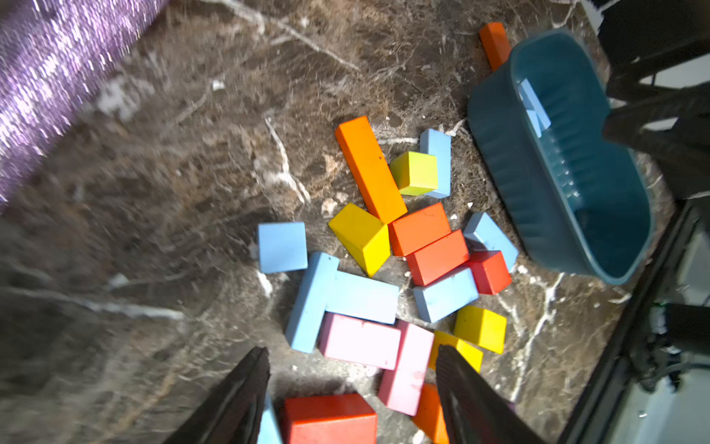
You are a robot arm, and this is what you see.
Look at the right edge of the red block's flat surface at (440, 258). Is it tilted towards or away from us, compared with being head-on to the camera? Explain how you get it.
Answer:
Normal (right, down, forward): [0.40, -0.12, -0.91]
Result: Away from us.
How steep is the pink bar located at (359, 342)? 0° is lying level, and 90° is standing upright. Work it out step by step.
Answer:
Ends: left (320, 333); right (399, 352)
Axis, right to left (right, down, forward): [-0.87, -0.34, -0.34]
Up: [0.40, -0.13, -0.91]
Result: 0°.
